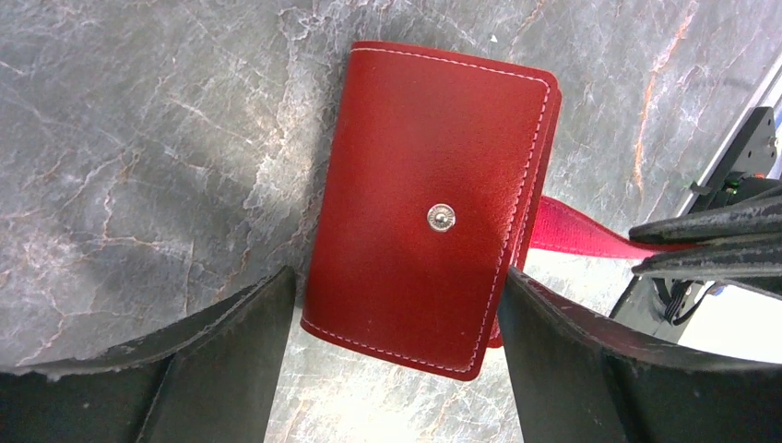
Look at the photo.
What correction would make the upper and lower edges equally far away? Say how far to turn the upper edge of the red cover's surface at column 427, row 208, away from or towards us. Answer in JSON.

{"turn": "away", "degrees": 2}

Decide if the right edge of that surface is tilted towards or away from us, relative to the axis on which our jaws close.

towards

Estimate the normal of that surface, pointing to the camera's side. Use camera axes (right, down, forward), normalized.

[-0.19, 0.07, -0.98]

